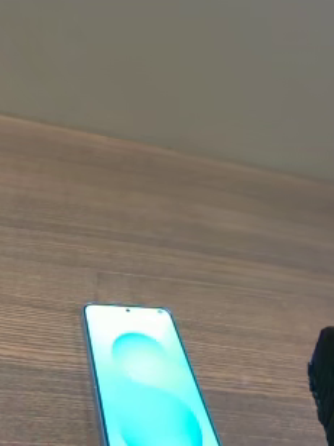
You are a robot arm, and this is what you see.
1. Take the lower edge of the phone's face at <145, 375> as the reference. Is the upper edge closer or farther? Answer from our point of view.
farther
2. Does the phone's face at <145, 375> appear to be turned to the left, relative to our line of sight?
no
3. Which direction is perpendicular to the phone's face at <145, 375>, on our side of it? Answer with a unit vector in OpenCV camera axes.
x=0.28, y=-0.81, z=-0.51
